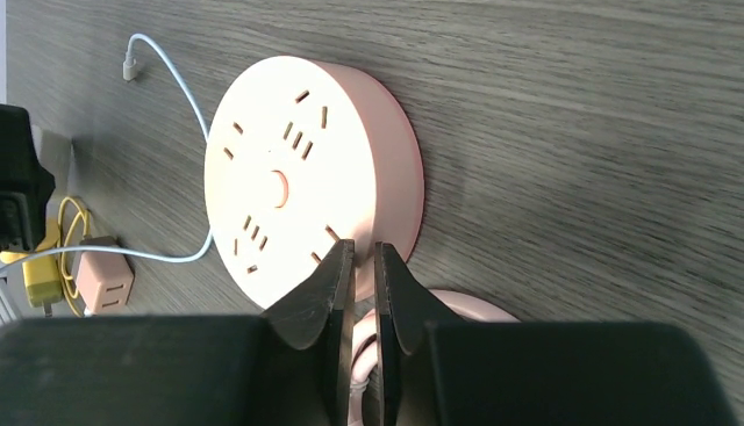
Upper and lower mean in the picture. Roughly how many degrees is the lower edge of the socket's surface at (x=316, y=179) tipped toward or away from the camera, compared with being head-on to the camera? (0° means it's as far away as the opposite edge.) 4 deg away
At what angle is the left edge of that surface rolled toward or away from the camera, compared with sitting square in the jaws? 38 deg away
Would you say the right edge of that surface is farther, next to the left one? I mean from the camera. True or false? False
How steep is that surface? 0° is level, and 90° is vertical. 2 deg
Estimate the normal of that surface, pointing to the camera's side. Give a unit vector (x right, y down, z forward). x=-0.62, y=0.11, z=-0.78
